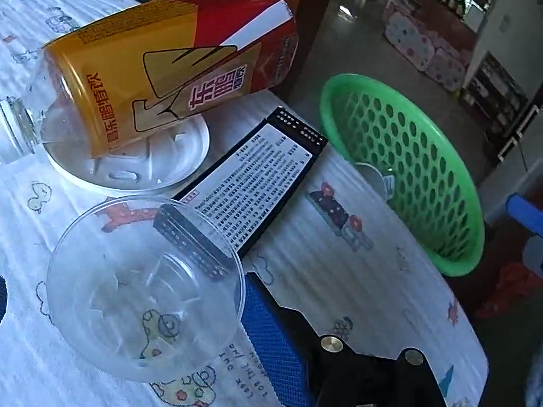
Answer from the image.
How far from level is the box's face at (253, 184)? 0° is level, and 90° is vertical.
1 deg
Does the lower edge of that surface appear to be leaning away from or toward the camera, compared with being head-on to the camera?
toward
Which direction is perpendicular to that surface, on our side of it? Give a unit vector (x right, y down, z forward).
(0.44, -0.54, -0.72)
